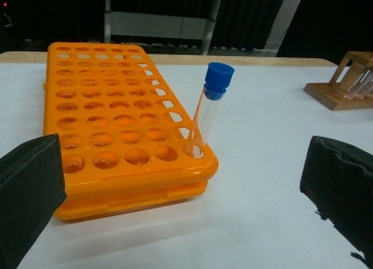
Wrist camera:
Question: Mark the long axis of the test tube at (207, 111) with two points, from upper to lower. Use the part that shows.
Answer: (224, 63) and (190, 156)

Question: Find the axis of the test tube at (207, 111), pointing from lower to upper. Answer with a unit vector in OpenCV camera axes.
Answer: (0.21, -0.69, -0.69)

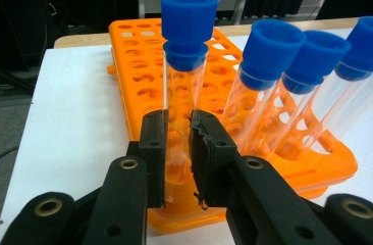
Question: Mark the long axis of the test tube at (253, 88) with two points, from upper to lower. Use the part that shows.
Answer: (282, 21) and (228, 145)

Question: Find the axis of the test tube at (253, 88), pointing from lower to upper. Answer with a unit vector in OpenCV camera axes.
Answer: (0.08, -0.61, -0.79)

